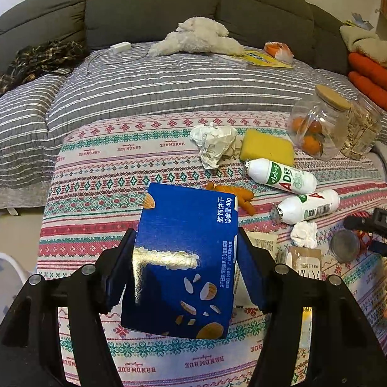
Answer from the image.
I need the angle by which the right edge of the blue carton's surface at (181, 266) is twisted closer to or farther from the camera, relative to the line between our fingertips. 2° farther from the camera
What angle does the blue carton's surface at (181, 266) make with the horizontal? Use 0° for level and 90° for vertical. 8°
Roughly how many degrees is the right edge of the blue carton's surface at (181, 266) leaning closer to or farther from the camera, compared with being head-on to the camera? 2° farther from the camera
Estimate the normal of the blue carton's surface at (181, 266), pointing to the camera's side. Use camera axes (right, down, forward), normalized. (0.09, -0.42, -0.90)
